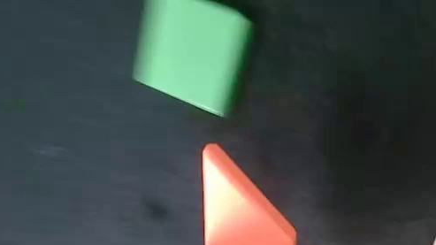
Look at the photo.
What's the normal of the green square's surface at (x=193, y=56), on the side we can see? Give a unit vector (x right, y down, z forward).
x=-0.31, y=0.16, z=-0.94
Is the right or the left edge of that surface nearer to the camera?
Right.
